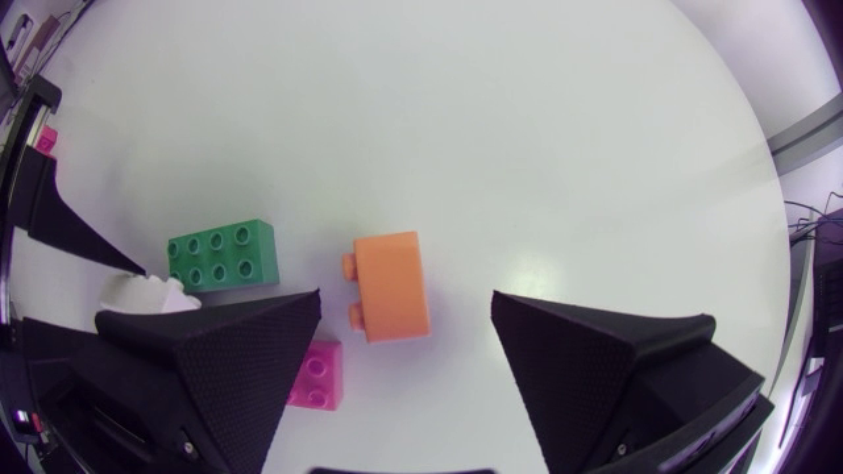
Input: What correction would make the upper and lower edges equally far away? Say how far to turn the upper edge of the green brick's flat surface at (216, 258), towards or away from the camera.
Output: turn it 7 deg towards the camera
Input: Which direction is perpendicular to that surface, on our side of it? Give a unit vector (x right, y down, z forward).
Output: [0.06, -0.17, -0.98]
